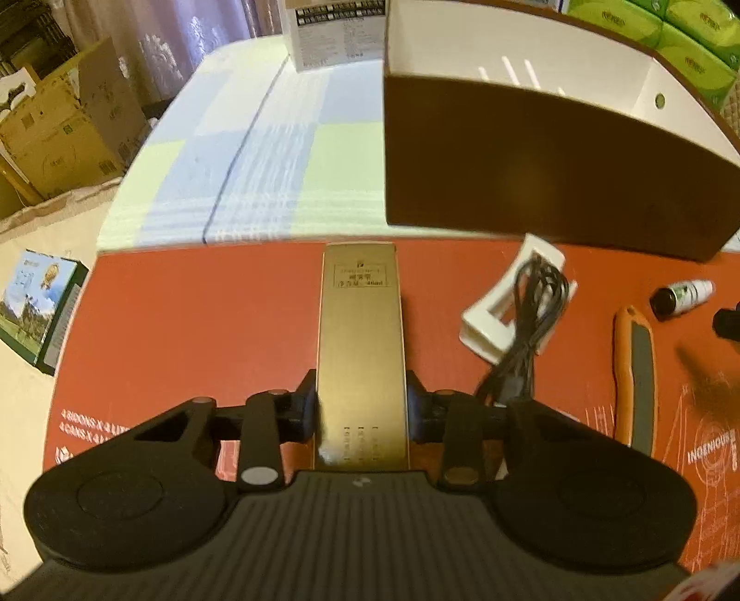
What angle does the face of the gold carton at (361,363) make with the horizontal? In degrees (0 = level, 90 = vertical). 2°
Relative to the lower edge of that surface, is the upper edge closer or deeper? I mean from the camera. Deeper
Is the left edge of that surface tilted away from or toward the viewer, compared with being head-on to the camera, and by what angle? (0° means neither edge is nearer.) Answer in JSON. {"direction": "away", "degrees": 1}
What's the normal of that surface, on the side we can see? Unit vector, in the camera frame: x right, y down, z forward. [0.00, -0.46, -0.89]
